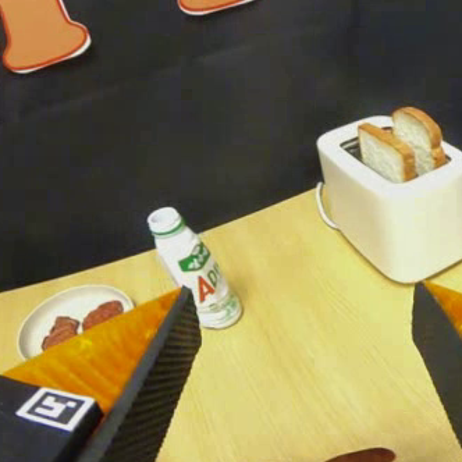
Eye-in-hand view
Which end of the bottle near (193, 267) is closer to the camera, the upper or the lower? the upper end
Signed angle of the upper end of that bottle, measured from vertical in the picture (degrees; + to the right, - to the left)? -34
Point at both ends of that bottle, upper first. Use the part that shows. (156, 210) and (233, 323)
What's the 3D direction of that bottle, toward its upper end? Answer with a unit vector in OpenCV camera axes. x=-0.39, y=-0.79, z=-0.47
